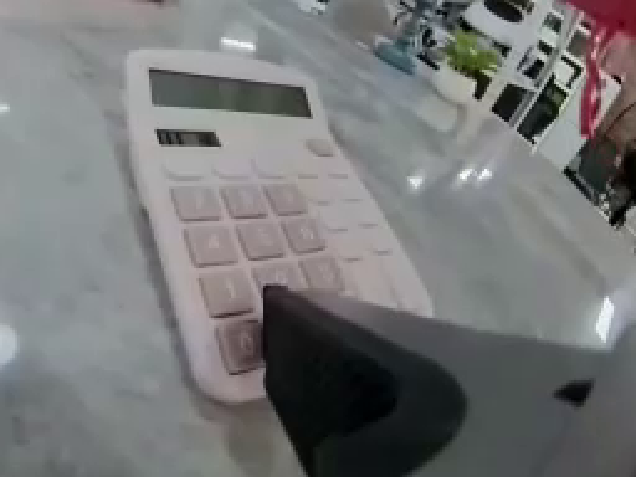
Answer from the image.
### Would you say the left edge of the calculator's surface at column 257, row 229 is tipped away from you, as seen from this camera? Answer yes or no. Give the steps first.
Normal (right, down, forward): [0.59, -0.49, -0.65]
Result: No.

